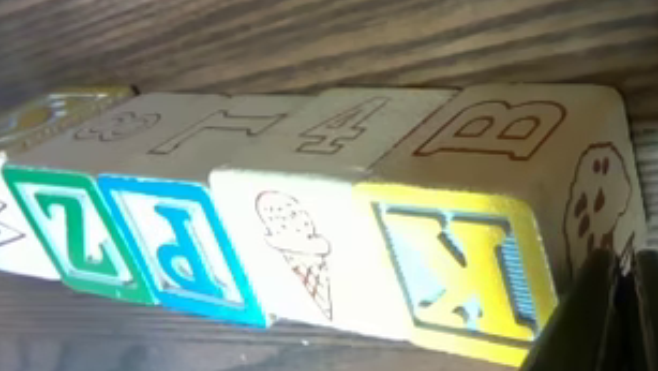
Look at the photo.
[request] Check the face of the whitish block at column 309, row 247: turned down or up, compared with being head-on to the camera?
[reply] Down.
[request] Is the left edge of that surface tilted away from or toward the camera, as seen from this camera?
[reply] Away.
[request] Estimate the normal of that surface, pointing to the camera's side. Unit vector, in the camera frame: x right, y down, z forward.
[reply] x=-0.65, y=0.52, z=-0.56
